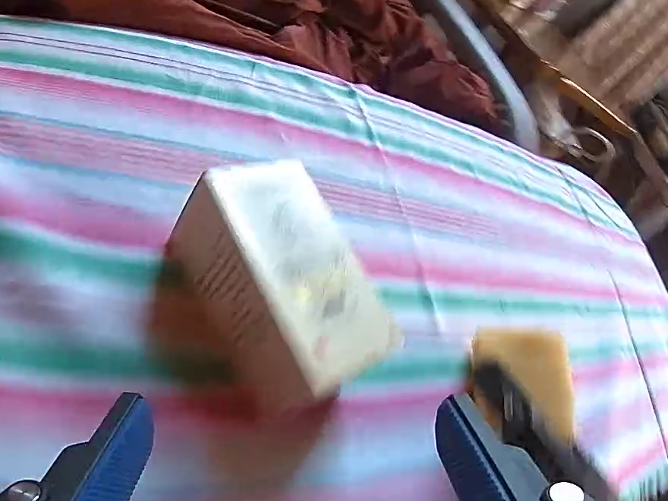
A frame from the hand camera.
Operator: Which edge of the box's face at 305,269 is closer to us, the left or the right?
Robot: left
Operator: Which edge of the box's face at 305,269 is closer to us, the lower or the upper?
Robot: lower
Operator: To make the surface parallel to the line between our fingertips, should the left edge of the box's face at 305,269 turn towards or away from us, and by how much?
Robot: turn it 24 degrees away from us
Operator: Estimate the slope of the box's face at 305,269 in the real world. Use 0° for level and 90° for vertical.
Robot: 3 degrees
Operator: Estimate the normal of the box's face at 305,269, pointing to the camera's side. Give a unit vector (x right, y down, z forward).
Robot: (0.48, -0.48, -0.73)
